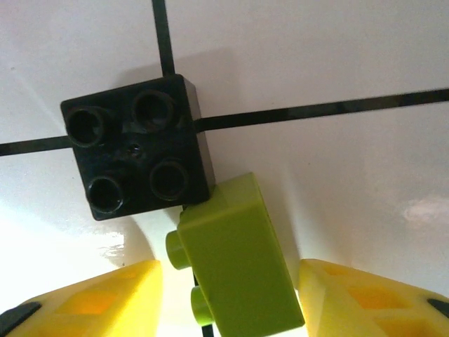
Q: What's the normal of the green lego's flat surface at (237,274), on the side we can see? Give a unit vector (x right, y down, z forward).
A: (-0.05, 0.20, -0.98)
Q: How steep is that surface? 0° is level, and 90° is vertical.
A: 3 degrees.
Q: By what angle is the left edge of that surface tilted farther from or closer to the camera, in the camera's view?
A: 0 degrees.
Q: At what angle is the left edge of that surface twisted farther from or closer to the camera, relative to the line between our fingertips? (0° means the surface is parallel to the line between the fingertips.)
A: Farther from the camera by 2 degrees.
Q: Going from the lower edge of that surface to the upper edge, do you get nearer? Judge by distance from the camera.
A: Yes.
